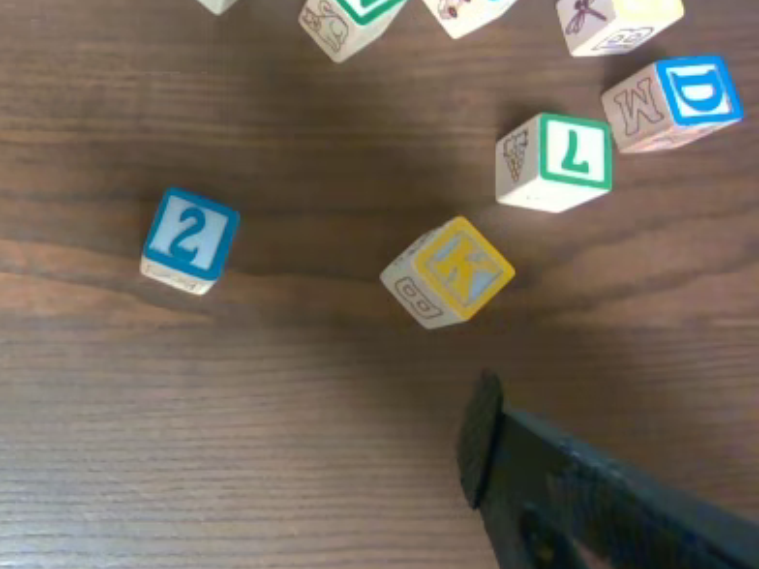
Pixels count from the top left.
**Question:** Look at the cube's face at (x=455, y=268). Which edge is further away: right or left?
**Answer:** Right.

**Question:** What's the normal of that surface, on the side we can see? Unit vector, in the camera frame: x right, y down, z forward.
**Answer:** (0.37, -0.18, -0.91)

